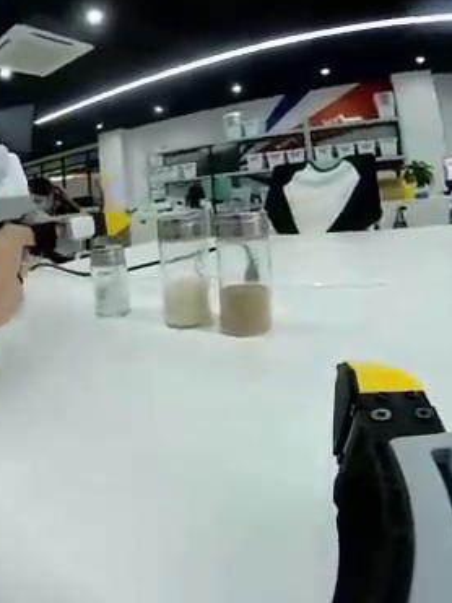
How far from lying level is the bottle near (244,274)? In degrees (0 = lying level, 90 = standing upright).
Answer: 89°
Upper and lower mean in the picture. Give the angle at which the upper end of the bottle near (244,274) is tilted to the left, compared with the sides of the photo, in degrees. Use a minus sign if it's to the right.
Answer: 2
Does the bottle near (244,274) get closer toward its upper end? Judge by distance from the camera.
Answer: yes
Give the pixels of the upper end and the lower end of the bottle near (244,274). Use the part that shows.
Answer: (241,212) and (246,337)
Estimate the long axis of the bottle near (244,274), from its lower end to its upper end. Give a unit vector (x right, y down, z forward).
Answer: (-0.04, -0.96, -0.28)
